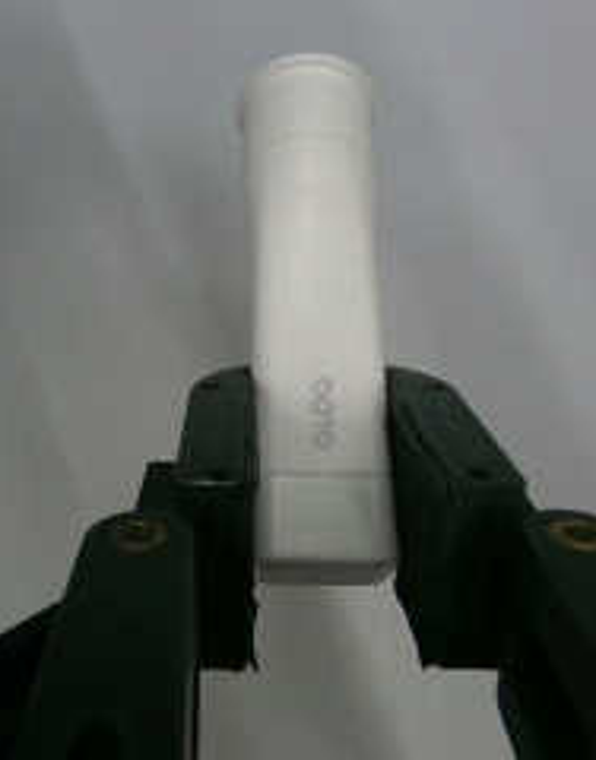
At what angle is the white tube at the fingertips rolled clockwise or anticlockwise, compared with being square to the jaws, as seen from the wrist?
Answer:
1 degree anticlockwise.
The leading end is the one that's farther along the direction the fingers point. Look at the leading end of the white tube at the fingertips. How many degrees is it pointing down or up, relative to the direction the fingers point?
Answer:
51 degrees up.
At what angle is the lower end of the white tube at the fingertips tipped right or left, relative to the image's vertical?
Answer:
3 degrees right.
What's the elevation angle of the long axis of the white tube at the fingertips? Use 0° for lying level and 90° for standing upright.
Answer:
8 degrees.
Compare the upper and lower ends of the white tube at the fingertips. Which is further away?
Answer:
Upper.
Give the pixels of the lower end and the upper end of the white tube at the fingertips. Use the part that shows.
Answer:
(x=332, y=584) and (x=305, y=54)
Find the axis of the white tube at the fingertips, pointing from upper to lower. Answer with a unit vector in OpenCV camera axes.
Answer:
(0.03, 0.93, -0.36)
